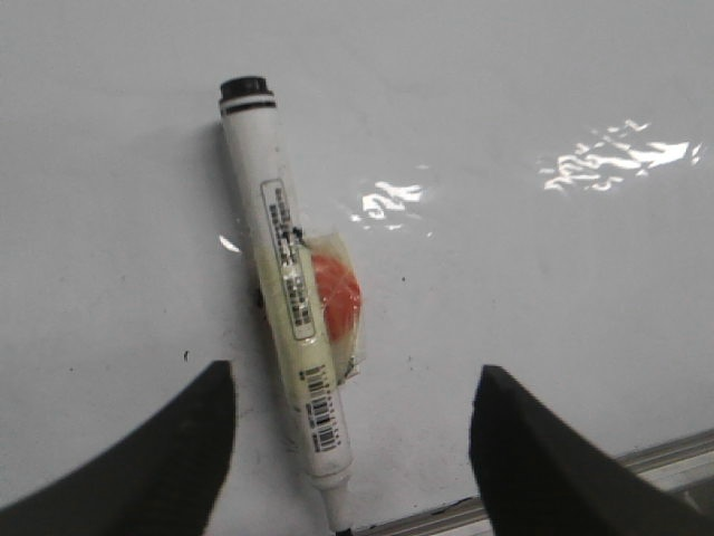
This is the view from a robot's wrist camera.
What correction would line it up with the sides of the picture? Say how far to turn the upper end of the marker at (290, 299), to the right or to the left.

turn it 13 deg right

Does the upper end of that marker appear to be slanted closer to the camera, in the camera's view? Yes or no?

yes

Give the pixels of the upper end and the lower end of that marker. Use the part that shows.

(237, 78) and (345, 534)

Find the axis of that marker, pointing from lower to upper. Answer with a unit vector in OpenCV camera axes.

[-0.22, -0.97, -0.12]

